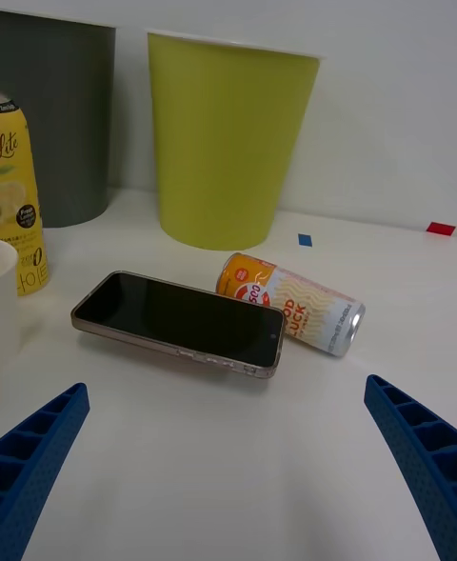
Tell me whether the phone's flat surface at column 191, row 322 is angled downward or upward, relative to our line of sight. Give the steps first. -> Normal (right, down, forward): x=0.12, y=-0.84, z=-0.53
Result: Upward
